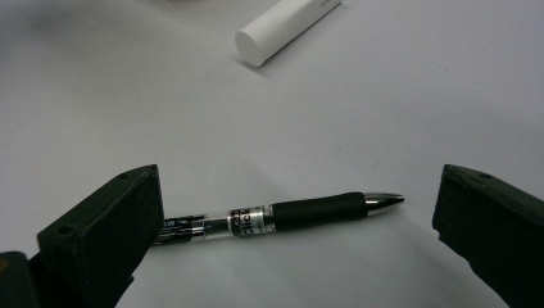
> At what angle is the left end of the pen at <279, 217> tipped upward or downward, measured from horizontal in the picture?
8 degrees down.
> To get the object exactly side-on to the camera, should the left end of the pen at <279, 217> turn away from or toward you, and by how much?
Turn it 6 degrees toward me.
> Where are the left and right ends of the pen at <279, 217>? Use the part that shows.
<155, 235> and <403, 198>
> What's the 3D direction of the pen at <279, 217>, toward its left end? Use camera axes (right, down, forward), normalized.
[-0.98, 0.16, 0.08]
